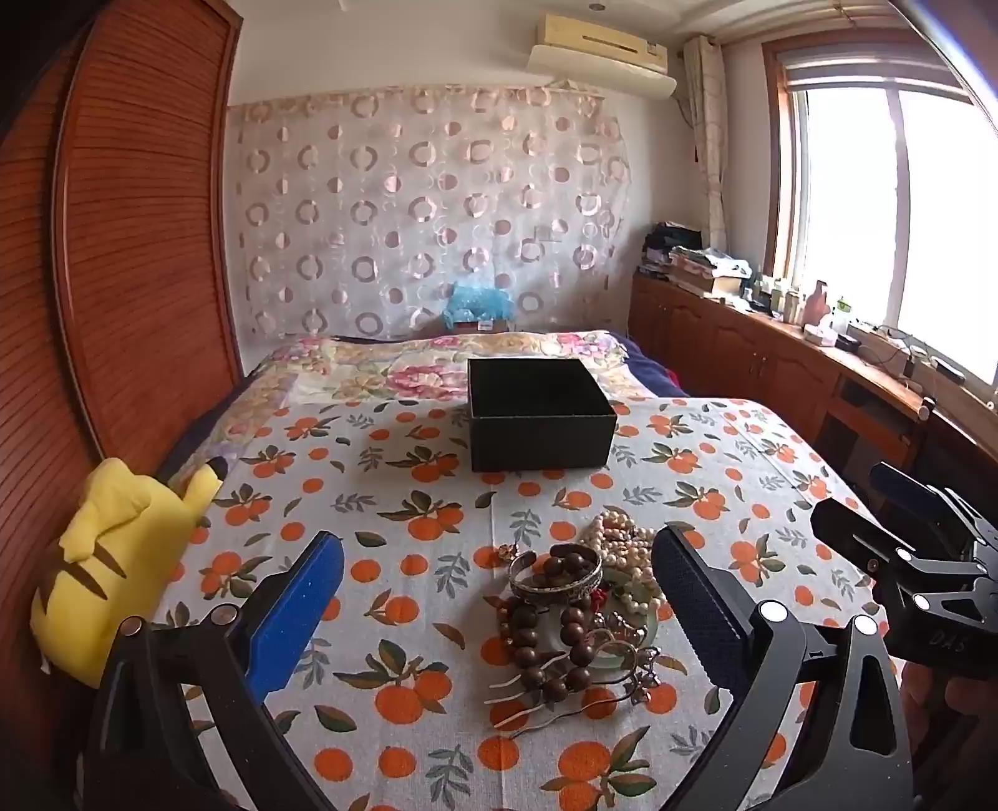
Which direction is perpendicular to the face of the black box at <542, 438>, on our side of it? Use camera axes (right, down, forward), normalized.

x=0.10, y=0.49, z=-0.87

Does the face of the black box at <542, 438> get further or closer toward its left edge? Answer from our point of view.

Closer

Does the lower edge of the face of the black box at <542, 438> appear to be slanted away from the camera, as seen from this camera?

Yes

